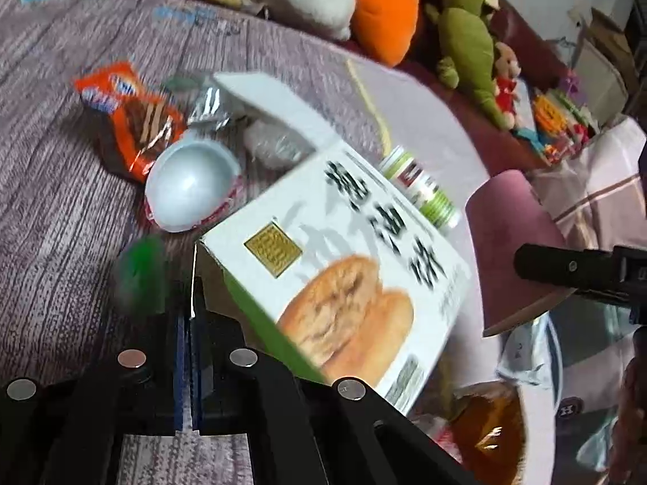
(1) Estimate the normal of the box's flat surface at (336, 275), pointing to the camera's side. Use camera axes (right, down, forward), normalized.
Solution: [0.45, -0.50, -0.74]
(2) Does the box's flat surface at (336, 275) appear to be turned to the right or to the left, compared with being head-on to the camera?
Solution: To the right.
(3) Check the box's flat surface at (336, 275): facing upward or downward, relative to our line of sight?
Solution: Upward.
